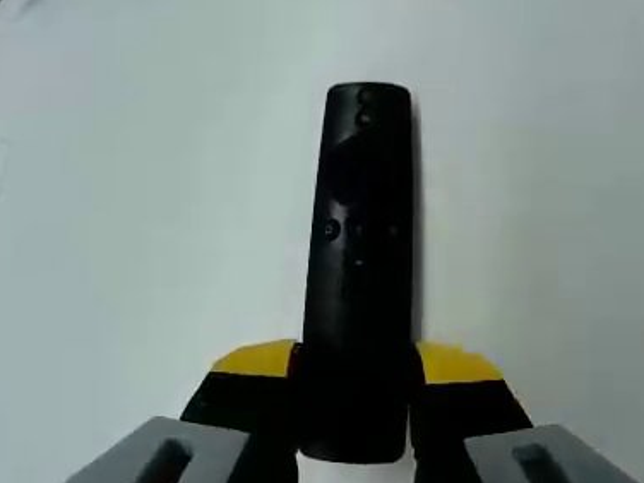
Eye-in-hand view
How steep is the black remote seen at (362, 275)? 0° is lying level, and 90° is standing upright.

3 deg

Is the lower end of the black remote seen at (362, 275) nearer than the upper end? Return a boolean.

true

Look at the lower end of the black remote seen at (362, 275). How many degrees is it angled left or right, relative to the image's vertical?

left by 3 deg

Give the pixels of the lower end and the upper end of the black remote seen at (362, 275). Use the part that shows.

(352, 462) and (371, 83)

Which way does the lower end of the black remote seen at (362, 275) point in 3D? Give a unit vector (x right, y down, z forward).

(-0.08, 0.97, -0.23)

